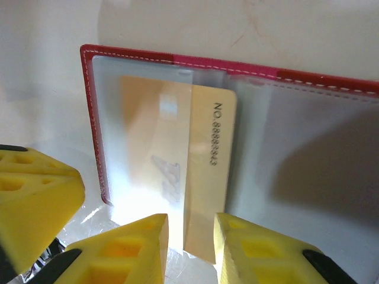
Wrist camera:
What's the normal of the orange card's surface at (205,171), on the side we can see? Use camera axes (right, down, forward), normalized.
[-0.53, 0.35, -0.77]
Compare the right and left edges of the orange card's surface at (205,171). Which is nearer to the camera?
the right edge
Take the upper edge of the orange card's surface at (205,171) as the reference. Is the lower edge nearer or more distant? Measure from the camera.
more distant
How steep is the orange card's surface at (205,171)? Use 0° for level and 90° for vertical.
3 degrees
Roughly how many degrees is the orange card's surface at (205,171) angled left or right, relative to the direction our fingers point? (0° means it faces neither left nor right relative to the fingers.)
left by 32 degrees
